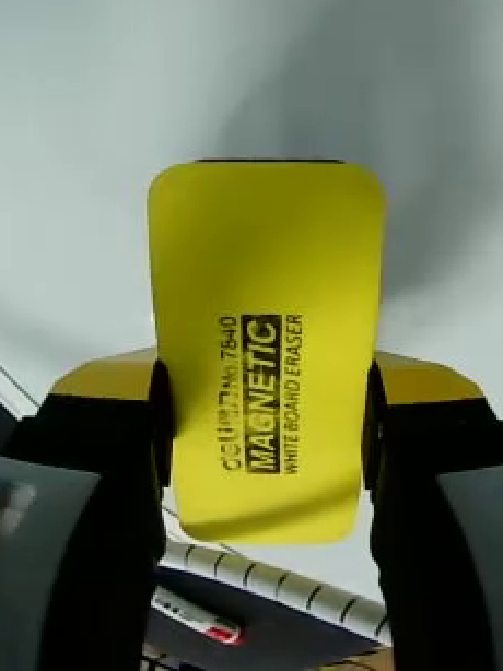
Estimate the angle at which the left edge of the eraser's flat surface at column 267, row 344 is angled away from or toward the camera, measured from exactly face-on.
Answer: 2° away from the camera
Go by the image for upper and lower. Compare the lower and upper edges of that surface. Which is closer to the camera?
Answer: the upper edge
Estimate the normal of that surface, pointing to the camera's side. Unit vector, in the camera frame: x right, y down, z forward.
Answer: (-0.06, 0.36, -0.93)
